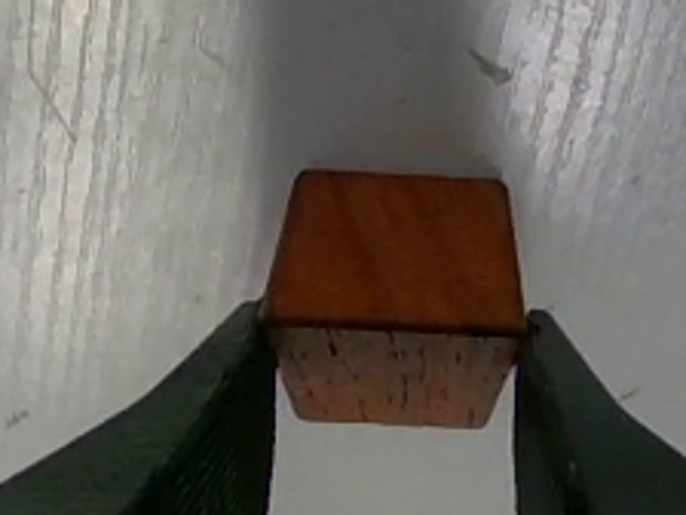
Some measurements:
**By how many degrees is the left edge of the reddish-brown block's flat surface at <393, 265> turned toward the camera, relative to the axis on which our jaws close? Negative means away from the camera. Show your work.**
Normal (right, down, forward): [0.01, -0.78, -0.62]
Line between the fingertips: [1.00, 0.01, -0.09]
Result: 3

